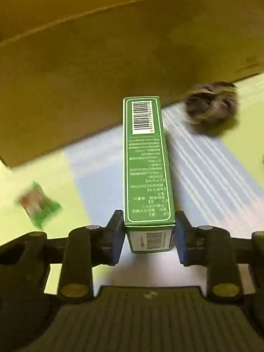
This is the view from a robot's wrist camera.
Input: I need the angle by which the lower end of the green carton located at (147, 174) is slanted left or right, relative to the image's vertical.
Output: 3 degrees right.
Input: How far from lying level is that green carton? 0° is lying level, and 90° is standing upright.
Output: 1 degree.
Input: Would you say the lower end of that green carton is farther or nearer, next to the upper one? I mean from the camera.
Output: Nearer.
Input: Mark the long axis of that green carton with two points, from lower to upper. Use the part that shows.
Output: (152, 253) and (143, 96)
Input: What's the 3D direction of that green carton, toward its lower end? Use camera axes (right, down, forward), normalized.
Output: (0.02, 0.84, -0.54)
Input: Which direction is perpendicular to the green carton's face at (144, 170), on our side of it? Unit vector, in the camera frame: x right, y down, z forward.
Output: (-0.10, -0.55, -0.83)
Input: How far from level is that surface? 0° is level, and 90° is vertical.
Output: 2 degrees.
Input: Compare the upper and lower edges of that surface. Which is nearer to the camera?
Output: The lower edge.
